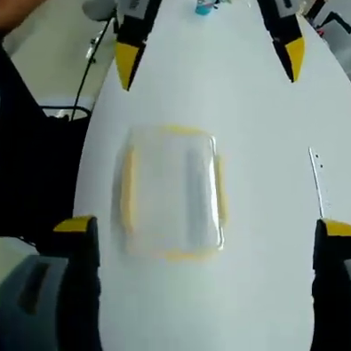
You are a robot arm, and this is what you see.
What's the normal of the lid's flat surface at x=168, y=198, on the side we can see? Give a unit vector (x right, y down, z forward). x=0.11, y=-0.28, z=-0.96
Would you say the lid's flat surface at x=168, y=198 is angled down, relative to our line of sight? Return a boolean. False
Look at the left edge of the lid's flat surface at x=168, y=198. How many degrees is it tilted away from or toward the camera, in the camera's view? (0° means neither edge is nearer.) Toward by 4 deg
